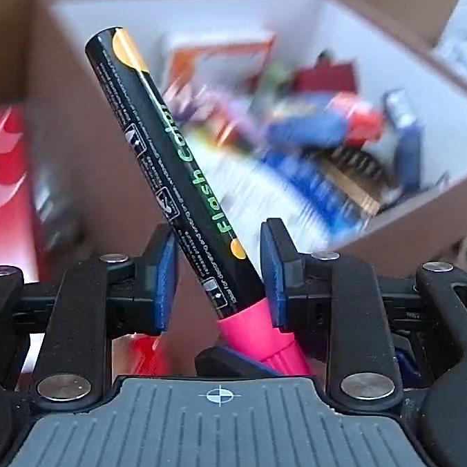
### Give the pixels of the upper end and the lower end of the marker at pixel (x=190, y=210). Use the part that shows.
(x=102, y=31) and (x=284, y=386)

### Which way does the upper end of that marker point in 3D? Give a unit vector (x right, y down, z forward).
x=-0.46, y=-0.89, z=-0.05

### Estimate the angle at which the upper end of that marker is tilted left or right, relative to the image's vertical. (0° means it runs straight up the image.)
Left by 27 degrees.

